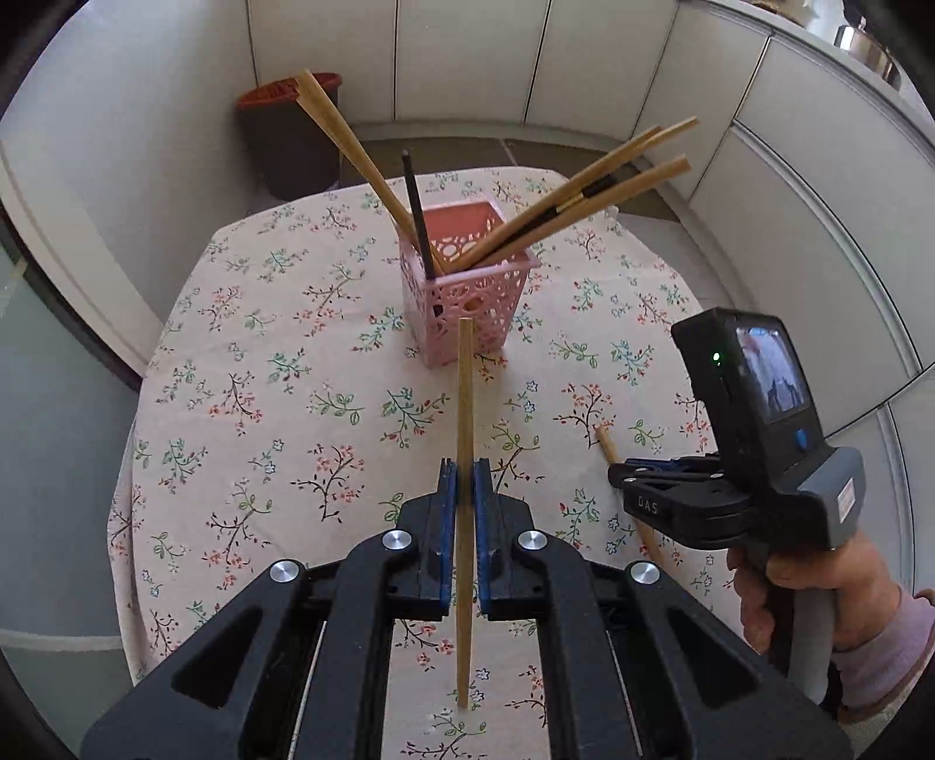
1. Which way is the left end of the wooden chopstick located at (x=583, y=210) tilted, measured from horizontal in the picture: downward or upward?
Down
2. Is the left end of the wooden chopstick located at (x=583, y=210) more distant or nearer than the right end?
More distant
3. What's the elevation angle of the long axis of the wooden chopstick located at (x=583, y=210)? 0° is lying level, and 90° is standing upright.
53 deg
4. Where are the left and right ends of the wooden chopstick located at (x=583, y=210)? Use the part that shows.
(x=478, y=267) and (x=689, y=162)
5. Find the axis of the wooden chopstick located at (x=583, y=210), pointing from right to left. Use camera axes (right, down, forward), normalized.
[-0.64, 0.18, 0.75]
